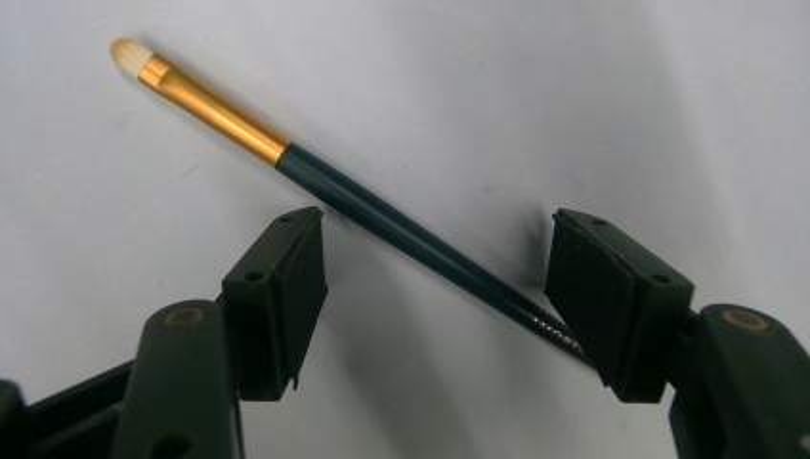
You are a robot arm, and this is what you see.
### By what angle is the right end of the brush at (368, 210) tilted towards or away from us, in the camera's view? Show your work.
Ends: right (593, 357); left (112, 44)
Axis, left to right (right, down, forward): (0.83, 0.54, 0.17)
Result: Away by 7°.

